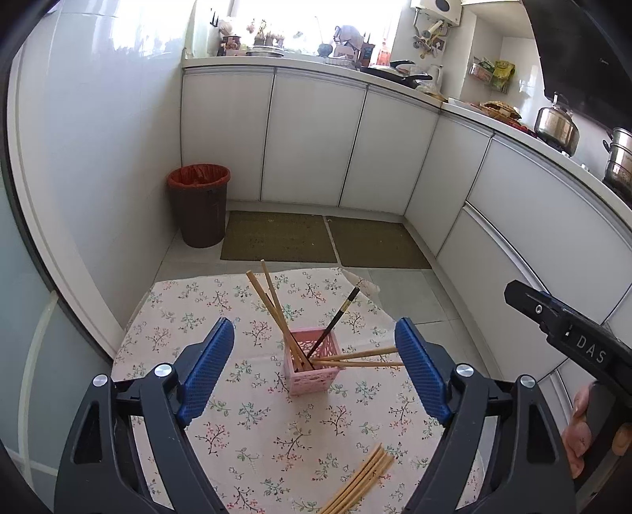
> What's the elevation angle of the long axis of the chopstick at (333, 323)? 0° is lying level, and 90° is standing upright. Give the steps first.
Ends: lower (307, 357); upper (358, 287)
Axis, upper to lower (right, down, forward): x=-0.54, y=0.83, z=0.10
Up: x=0.17, y=-0.75, z=-0.64
Result: 51°
